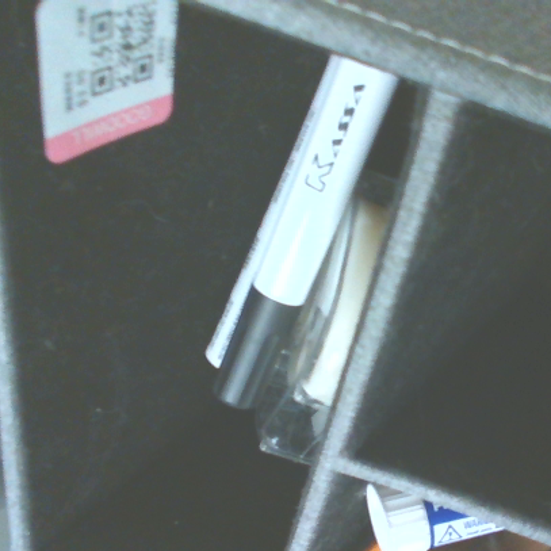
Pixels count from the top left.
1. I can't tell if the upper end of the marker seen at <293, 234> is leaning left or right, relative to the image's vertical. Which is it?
Right
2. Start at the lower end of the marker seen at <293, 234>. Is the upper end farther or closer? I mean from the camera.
Closer
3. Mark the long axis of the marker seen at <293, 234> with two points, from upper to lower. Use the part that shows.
<366, 63> and <221, 400>
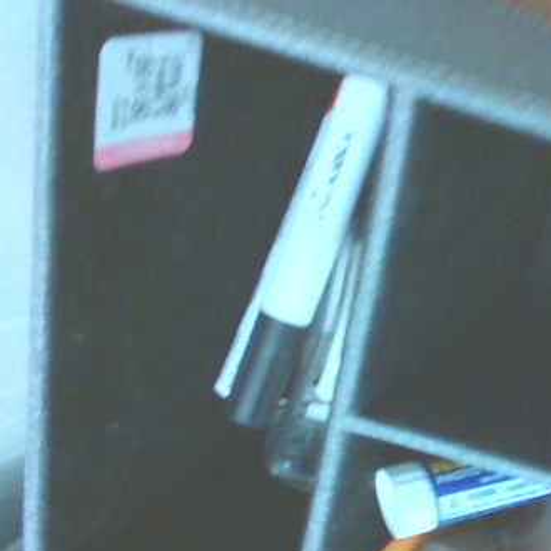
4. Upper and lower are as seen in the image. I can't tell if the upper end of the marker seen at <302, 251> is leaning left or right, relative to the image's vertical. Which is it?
Right
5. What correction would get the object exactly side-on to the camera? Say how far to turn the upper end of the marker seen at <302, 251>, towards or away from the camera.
Turn it 7 deg away from the camera
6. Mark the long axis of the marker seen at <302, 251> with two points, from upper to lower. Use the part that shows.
<369, 77> and <235, 421>
